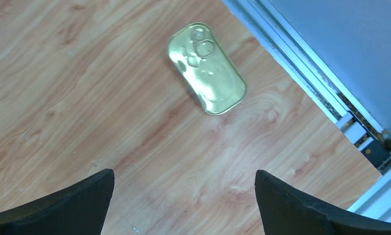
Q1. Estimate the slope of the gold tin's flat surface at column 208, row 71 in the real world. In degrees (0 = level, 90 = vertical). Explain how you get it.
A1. Normal (right, down, forward): [0.02, -0.06, -1.00]
Up: [0.01, -0.05, -1.00]
Result: 0 degrees.

